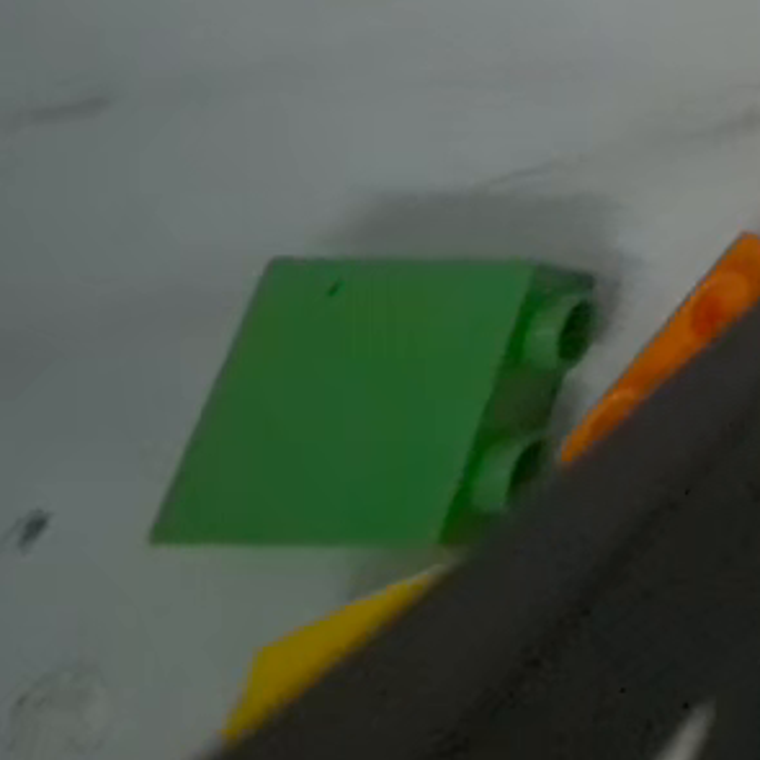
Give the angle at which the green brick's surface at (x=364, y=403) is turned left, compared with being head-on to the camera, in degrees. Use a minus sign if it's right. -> 34
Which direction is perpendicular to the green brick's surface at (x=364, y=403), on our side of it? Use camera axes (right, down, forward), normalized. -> (-0.55, -0.16, -0.82)
